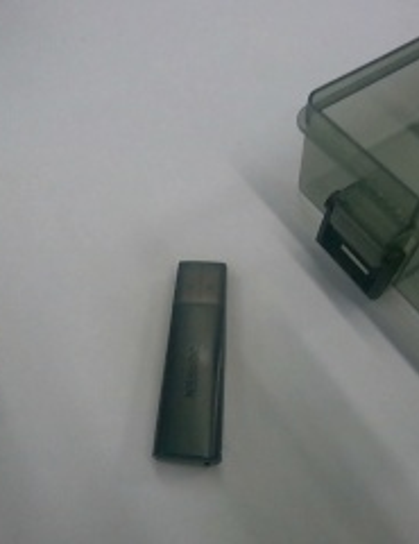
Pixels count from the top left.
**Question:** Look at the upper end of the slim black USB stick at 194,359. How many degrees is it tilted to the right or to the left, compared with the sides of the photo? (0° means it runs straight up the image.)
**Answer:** Right by 4 degrees

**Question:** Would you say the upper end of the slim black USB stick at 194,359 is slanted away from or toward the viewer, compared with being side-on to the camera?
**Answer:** Away

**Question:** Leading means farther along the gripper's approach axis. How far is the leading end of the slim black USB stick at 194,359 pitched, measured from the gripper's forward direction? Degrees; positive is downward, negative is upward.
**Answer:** -43

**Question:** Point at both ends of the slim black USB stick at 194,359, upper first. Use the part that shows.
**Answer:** 200,262 and 187,462

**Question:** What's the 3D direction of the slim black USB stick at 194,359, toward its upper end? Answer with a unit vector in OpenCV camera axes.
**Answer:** [0.04, -0.87, 0.49]

